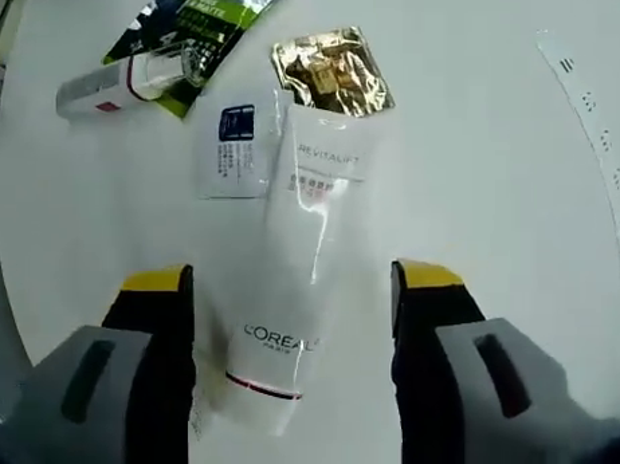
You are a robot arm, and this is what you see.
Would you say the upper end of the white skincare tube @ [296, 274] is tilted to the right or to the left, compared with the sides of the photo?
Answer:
right
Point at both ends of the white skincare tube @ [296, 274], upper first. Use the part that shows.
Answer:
[338, 114] and [245, 427]
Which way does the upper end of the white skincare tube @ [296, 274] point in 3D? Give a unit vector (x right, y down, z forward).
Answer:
[0.25, -0.95, 0.18]
